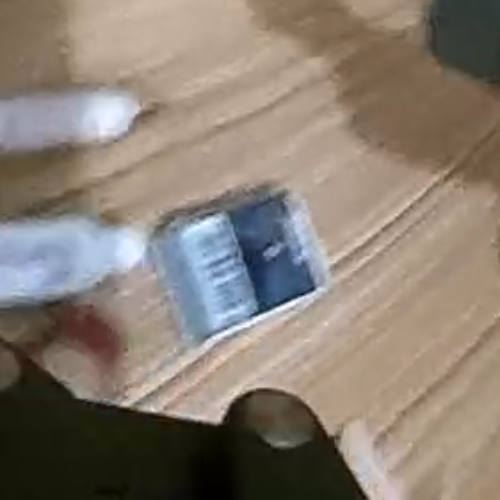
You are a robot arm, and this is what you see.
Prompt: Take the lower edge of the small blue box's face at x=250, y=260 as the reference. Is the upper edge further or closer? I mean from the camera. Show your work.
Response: Normal (right, down, forward): (0.69, -0.42, -0.59)
Result: Further.

